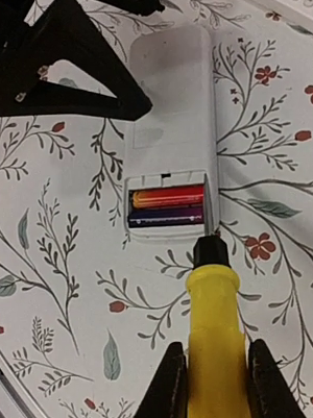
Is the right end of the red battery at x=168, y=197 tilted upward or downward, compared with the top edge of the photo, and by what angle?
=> upward by 5°
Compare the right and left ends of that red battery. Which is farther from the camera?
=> the left end
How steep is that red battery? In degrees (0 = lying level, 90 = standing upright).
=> 1°
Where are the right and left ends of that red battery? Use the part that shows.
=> x=204, y=194 and x=132, y=201
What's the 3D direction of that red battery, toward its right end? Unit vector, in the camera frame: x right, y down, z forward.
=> x=0.92, y=-0.08, z=-0.38
